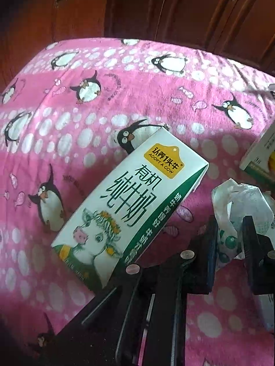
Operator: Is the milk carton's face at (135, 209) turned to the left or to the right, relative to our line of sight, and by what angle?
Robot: to the left by 7 degrees
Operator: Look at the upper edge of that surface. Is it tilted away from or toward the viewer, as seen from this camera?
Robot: away from the viewer
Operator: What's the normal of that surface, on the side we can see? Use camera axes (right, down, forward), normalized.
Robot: [-0.10, -0.37, -0.92]
